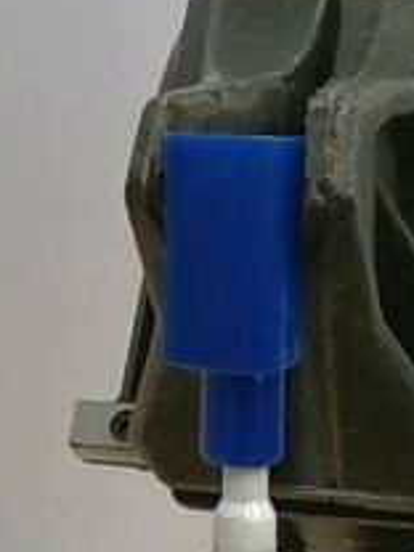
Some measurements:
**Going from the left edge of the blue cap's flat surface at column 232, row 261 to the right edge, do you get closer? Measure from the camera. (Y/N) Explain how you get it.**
Normal (right, down, forward): (-0.16, 0.11, -0.98)
Result: Y

